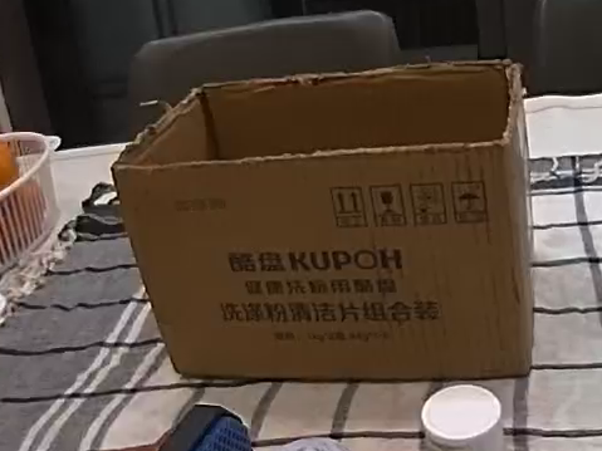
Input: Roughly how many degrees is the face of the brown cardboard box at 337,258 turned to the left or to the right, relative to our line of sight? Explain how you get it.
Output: Normal (right, down, forward): x=-0.24, y=0.50, z=-0.83
Result: 14° left.
